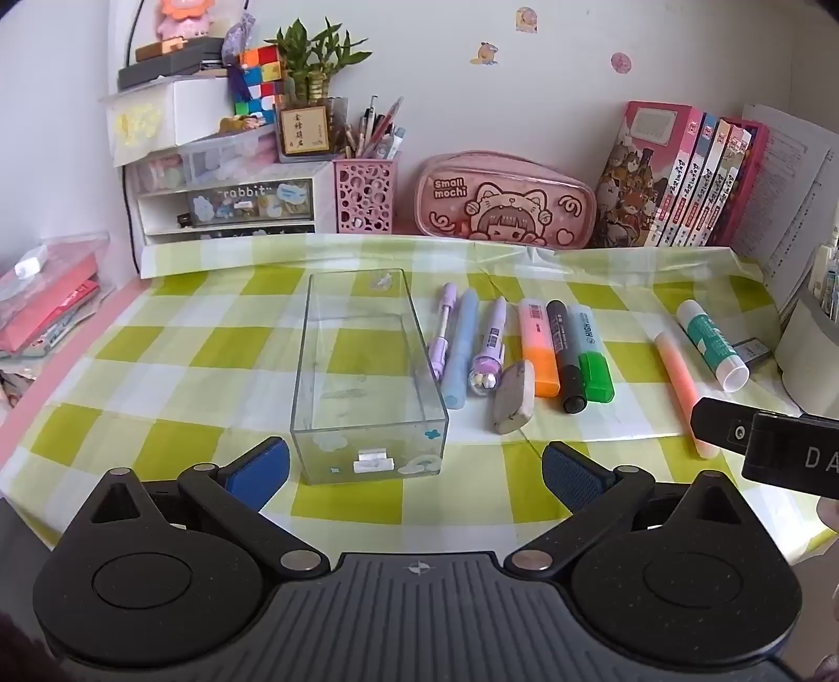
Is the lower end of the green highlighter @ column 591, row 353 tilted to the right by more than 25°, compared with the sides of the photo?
no
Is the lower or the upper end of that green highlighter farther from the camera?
upper
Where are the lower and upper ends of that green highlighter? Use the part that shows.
column 602, row 404 and column 578, row 302
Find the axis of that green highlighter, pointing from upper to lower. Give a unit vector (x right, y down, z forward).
(-0.20, 0.57, -0.80)
